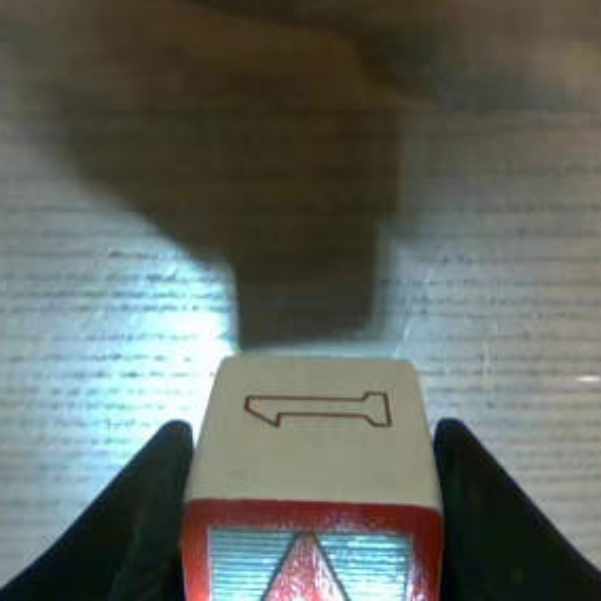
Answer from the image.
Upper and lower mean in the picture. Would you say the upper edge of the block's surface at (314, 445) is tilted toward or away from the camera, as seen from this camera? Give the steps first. Normal (right, down, forward): (0.03, -0.86, -0.50)
Result: away from the camera
